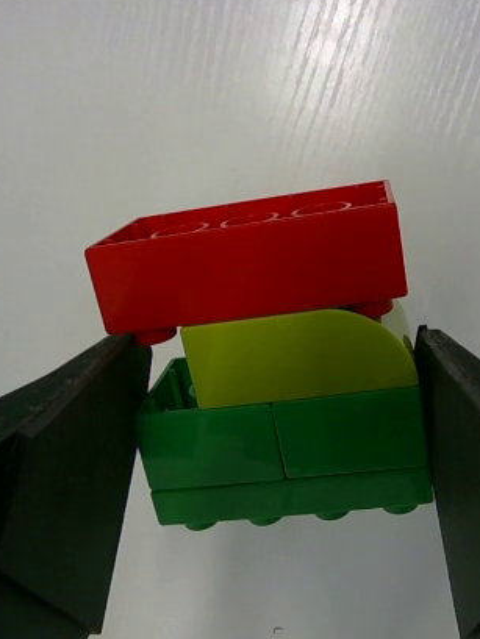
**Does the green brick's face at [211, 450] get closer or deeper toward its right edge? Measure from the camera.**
closer

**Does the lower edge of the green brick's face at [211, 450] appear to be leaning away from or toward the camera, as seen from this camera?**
away

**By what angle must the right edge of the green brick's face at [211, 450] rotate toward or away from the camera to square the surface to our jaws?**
turn it away from the camera by 4 deg

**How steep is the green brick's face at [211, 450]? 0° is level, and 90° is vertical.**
4 deg

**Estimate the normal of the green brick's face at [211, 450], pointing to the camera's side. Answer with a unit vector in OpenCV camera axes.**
(-0.17, 0.33, -0.93)

